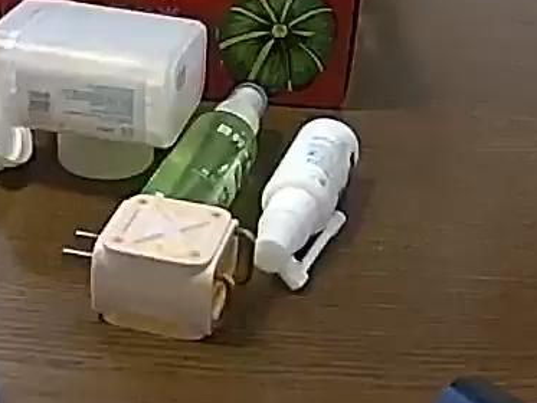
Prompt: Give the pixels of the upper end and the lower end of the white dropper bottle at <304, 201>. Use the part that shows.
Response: <336, 120> and <270, 282>

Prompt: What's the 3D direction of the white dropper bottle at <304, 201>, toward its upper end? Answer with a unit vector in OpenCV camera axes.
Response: [0.28, -0.63, 0.72]

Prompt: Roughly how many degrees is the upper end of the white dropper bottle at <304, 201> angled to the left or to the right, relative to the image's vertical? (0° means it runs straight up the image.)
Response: Right by 22 degrees.

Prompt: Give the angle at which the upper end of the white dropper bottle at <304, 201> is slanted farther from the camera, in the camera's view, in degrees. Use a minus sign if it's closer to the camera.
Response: 48

